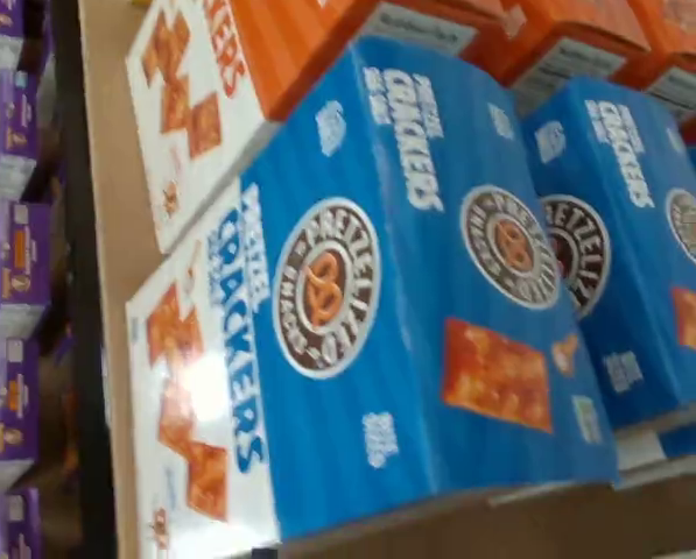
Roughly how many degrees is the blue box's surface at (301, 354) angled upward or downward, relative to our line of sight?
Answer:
upward by 8°
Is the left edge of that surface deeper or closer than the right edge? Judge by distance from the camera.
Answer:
deeper
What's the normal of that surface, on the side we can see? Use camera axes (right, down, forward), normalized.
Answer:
(-0.81, -0.14, -0.57)
